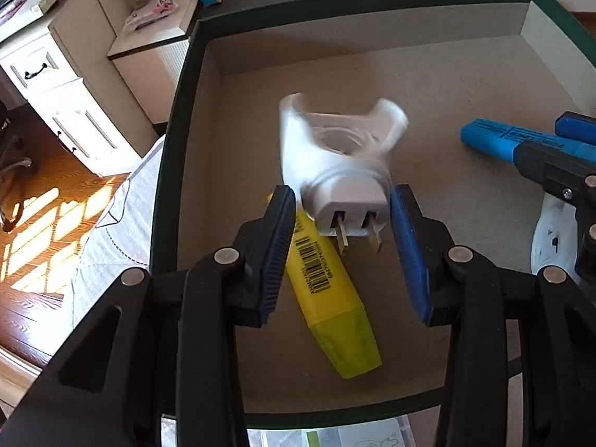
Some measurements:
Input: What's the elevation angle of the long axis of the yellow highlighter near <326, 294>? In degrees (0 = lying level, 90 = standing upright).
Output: 1 degree
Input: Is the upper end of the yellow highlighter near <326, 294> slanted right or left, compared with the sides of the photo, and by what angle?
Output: 24 degrees left
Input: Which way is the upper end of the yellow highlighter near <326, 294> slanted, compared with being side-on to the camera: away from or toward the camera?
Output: away
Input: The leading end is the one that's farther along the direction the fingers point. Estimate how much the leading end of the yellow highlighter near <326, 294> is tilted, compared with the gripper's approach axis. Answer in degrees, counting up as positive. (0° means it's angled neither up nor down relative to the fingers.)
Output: 33
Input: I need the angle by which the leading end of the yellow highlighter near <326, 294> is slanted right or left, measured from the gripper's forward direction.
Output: 26 degrees left
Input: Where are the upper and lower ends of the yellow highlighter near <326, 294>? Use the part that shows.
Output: <292, 210> and <364, 374>
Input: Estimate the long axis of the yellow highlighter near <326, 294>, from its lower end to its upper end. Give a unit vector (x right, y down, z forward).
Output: x=-0.32, y=-0.86, z=0.39
